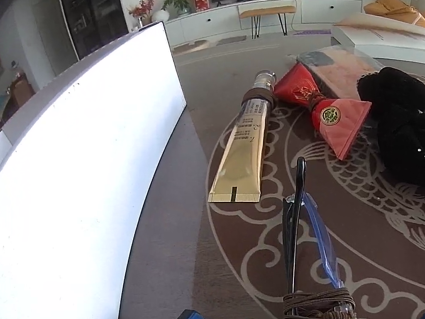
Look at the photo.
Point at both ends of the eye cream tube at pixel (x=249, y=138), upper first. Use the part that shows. (x=268, y=71) and (x=233, y=206)
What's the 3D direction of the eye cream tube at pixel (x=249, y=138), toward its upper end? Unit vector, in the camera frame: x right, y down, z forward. [0.23, -0.80, 0.55]
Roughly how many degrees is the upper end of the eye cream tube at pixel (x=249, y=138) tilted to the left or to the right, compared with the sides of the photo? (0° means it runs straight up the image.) Right by 15 degrees
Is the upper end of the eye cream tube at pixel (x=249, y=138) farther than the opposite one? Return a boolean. True
